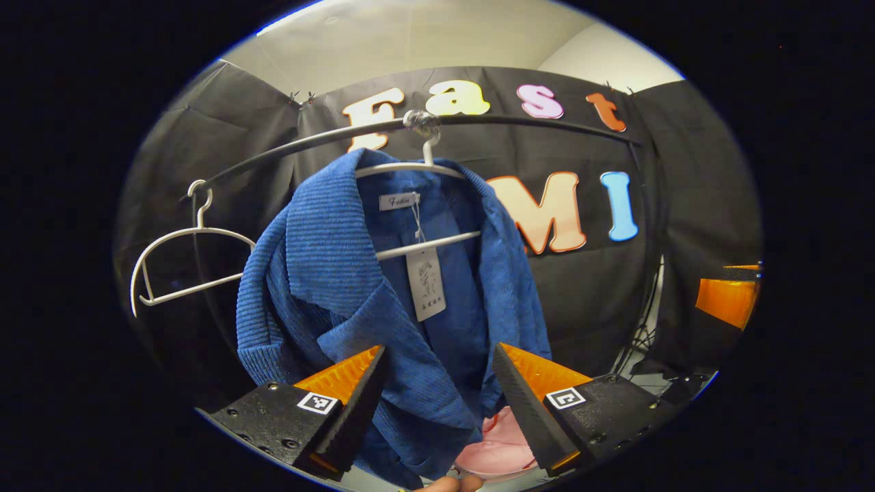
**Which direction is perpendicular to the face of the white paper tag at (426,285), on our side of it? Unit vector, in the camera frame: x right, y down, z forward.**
(0.71, -0.05, -0.70)

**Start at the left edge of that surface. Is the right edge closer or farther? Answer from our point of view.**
farther

